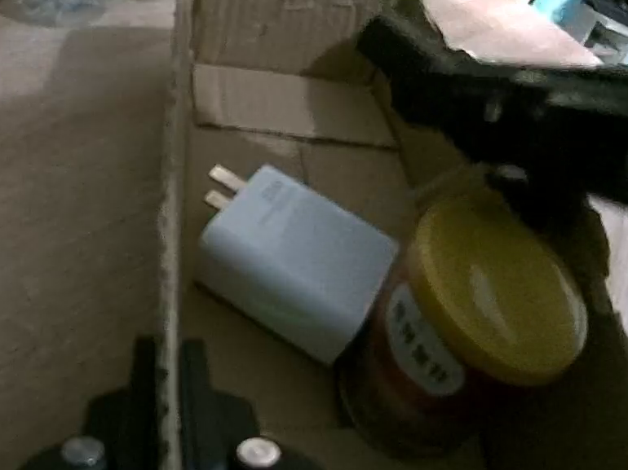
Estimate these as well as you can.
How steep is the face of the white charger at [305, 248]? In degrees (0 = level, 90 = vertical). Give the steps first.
Normal (right, down, forward): [0.31, -0.61, -0.73]
Up: [0.36, -0.62, -0.70]
Result: 3 degrees

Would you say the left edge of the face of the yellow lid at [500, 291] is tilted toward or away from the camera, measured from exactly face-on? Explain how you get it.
Normal (right, down, forward): [0.26, -0.64, -0.72]
Result: toward

